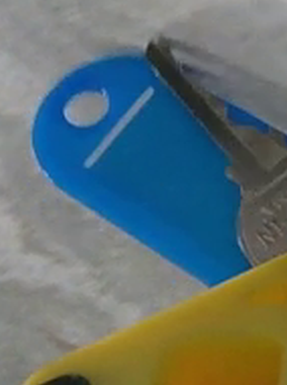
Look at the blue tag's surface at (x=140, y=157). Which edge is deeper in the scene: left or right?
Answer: Left
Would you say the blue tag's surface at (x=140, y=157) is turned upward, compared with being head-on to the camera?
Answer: Yes
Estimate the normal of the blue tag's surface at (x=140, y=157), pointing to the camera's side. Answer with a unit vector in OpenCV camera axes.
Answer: [-0.22, -0.27, -0.94]
